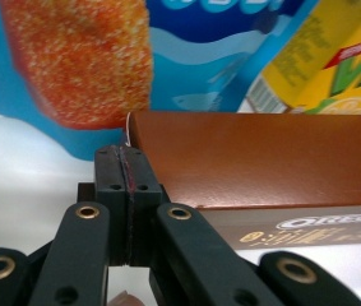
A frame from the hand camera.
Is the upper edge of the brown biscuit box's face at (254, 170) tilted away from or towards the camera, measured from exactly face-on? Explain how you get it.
Normal (right, down, forward): x=0.27, y=-0.66, z=-0.70
Result: Away from the camera

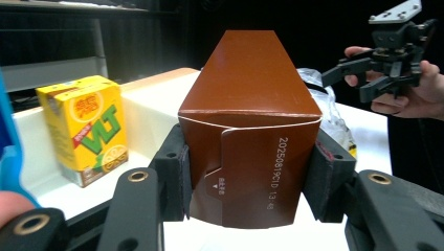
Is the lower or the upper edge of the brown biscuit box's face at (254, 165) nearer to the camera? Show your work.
Normal (right, down, forward): x=0.00, y=0.43, z=-0.90
Result: The upper edge

